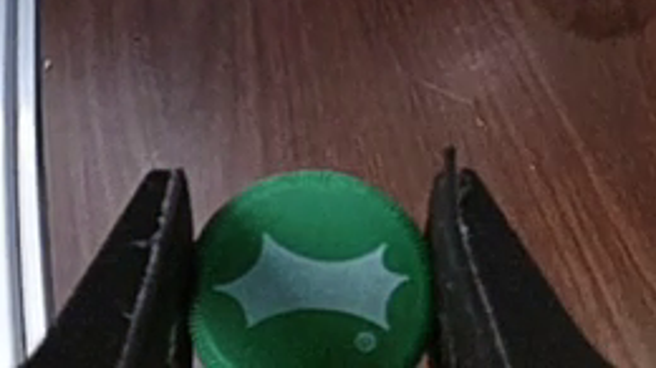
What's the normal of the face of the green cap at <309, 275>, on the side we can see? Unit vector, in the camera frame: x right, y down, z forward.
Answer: x=0.01, y=-0.20, z=-0.98
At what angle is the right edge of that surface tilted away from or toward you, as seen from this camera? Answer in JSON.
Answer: {"direction": "none", "degrees": 0}
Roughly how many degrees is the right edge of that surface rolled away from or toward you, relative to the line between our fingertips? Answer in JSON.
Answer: {"direction": "none", "degrees": 0}
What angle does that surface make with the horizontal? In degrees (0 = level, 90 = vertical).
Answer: 13°
